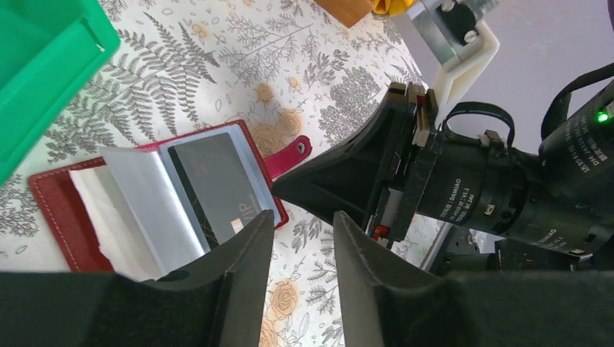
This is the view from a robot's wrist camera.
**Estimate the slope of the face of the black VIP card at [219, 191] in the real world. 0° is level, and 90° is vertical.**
1 deg

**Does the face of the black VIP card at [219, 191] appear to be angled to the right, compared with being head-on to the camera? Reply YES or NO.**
YES

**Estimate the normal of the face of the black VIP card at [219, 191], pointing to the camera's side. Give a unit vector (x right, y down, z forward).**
(0.60, -0.25, -0.76)

